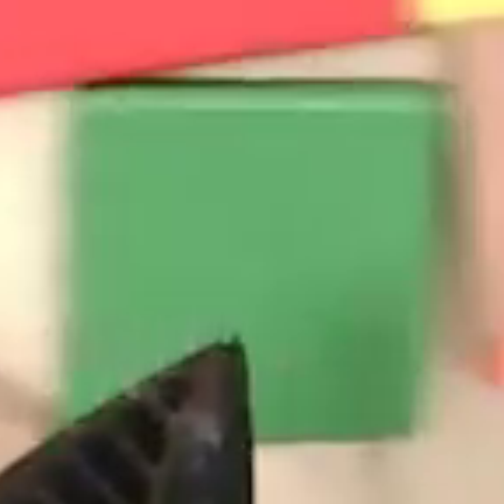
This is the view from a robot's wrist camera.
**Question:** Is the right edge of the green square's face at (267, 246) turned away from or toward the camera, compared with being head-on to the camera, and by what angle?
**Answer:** away by 7 degrees

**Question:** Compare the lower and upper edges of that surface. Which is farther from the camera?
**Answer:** lower

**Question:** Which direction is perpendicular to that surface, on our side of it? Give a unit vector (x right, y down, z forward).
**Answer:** (0.11, 0.31, -0.95)

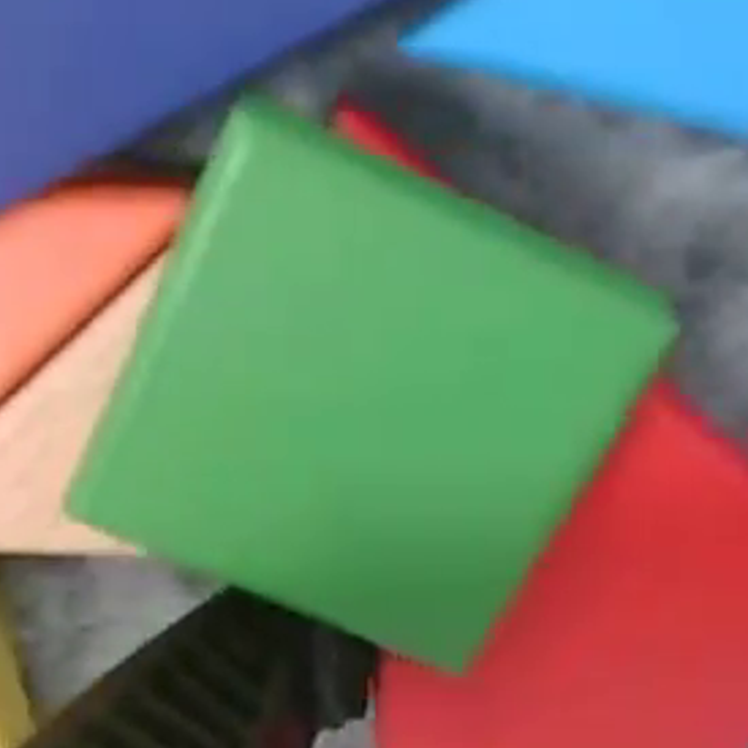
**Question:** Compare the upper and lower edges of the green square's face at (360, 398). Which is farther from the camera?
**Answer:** lower

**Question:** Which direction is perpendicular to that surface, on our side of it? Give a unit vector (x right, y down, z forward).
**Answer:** (-0.04, 0.43, -0.90)

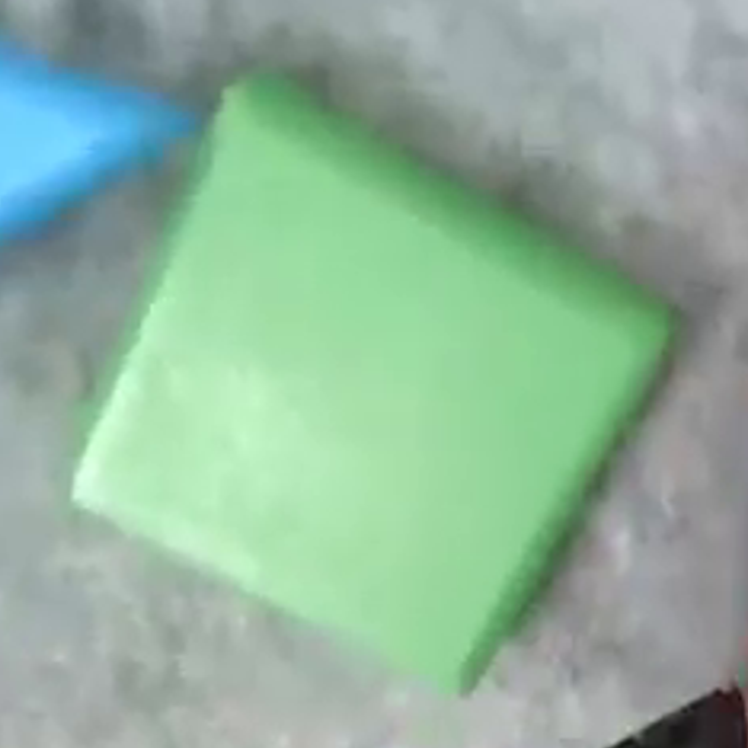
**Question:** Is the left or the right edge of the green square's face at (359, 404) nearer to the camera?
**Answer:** right

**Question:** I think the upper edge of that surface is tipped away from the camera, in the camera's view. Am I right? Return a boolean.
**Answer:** false

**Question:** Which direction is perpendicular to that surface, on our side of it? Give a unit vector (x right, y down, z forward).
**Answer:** (-0.28, 0.24, -0.93)

